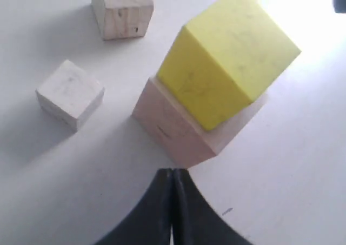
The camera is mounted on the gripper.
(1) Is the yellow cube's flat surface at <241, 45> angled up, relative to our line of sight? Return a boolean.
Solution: true
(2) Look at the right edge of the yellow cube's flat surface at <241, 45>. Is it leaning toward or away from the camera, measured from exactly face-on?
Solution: away
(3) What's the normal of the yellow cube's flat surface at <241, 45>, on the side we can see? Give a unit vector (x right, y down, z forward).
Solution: x=0.31, y=-0.28, z=-0.91
